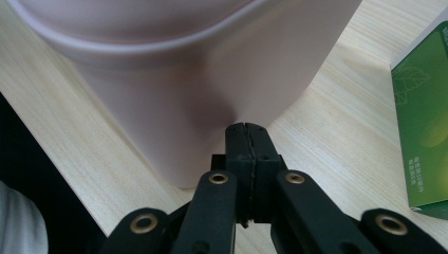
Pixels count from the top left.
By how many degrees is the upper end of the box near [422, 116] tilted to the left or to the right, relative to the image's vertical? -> 1° left.
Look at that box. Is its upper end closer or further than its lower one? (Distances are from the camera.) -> Further.
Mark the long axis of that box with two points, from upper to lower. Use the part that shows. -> [420, 16] and [425, 215]
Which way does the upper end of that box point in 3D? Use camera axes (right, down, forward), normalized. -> (0.26, -0.91, 0.33)
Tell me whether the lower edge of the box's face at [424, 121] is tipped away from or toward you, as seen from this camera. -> Toward.
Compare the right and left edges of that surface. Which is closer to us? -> Right.
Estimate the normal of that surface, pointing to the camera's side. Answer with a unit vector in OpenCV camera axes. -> (-0.97, -0.25, 0.08)
